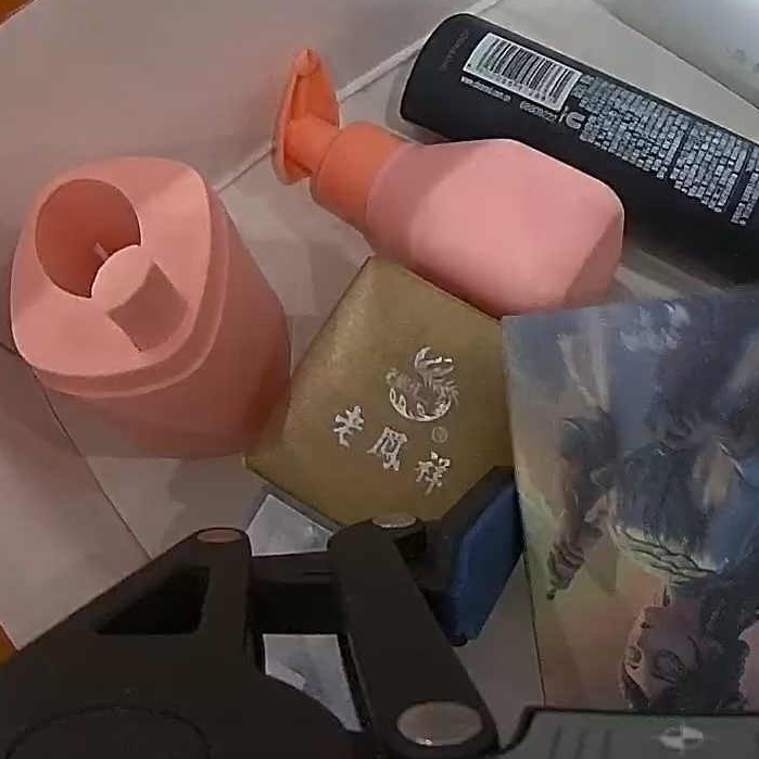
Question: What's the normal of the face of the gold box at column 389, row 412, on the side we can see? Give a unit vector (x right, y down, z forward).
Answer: [-0.15, -0.29, -0.94]

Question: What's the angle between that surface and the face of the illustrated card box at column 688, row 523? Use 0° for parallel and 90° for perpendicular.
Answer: 9 degrees.

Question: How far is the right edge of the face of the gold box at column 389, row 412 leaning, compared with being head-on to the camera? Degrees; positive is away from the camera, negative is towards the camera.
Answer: -9

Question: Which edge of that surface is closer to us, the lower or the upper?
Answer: Lower.

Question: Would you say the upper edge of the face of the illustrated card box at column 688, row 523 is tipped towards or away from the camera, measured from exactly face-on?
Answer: Away.

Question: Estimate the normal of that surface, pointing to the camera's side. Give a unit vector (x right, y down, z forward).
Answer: [-0.29, -0.34, -0.89]

